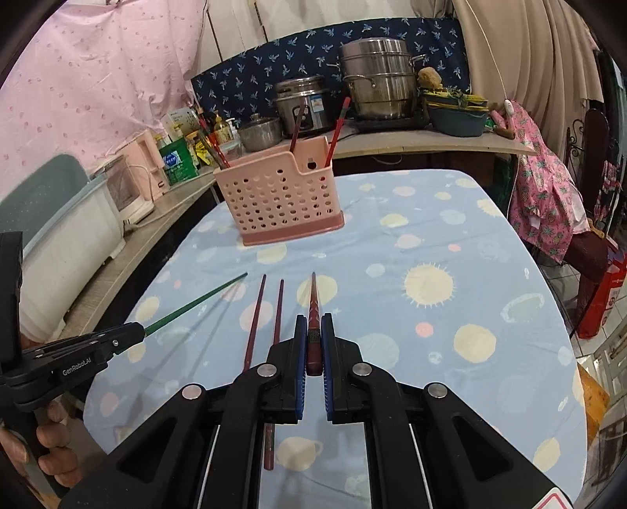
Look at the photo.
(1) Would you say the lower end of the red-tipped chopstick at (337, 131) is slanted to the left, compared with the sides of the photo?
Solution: yep
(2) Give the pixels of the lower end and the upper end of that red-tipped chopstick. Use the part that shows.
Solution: (326, 167) and (348, 96)
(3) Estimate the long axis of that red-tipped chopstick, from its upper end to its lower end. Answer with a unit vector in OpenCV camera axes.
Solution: [-0.28, 0.88, 0.39]
